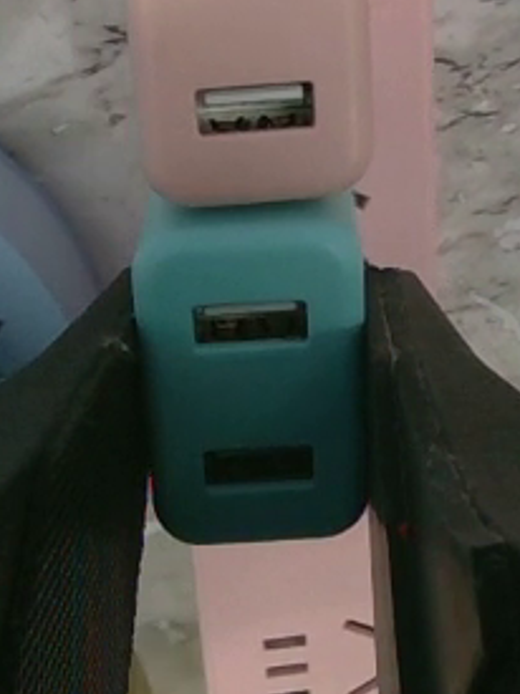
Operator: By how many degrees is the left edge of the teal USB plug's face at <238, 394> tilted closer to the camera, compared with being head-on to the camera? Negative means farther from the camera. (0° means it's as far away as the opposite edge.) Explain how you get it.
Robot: Normal (right, down, forward): [0.01, 0.43, -0.90]
Result: -1
